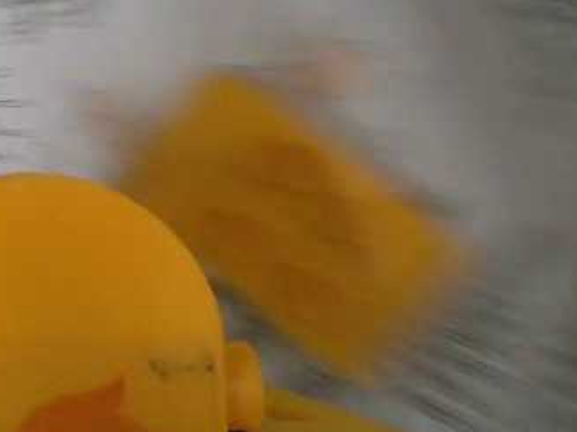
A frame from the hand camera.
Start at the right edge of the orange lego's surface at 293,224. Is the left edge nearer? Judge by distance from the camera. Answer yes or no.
Yes
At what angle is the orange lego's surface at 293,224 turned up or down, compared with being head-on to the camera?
Down by 2 deg
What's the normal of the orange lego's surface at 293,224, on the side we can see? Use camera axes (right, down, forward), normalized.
[0.18, 0.02, -0.98]
